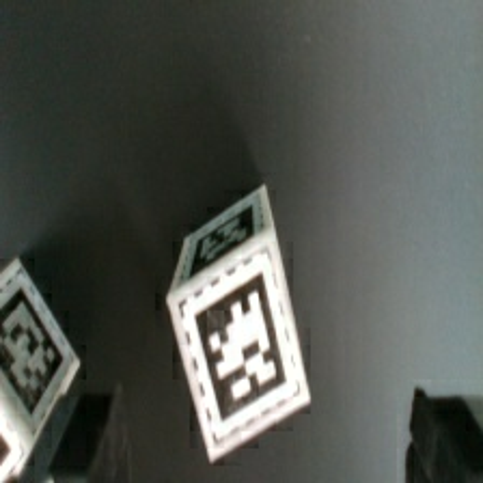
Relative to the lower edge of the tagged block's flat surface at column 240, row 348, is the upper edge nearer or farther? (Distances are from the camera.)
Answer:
Nearer
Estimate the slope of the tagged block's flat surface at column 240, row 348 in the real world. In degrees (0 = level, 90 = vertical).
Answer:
1 degree
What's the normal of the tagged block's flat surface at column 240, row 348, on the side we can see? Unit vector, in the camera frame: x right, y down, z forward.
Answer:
(-0.01, 0.28, -0.96)
